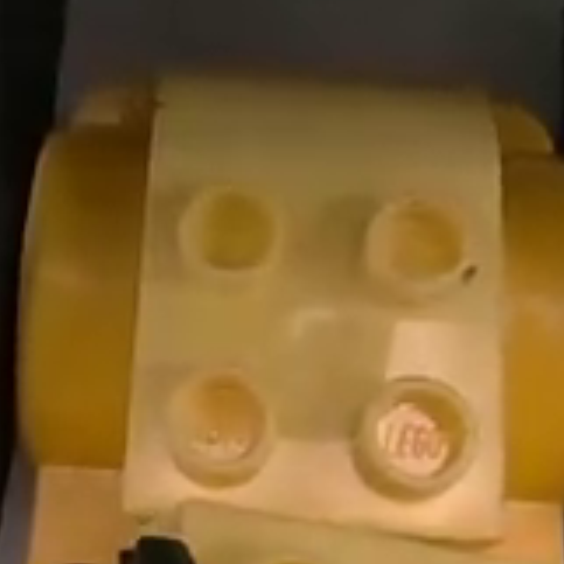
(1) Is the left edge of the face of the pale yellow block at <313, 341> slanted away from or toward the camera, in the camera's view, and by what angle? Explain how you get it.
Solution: Normal (right, down, forward): x=0.11, y=-0.19, z=-0.98
Result: 8 degrees toward
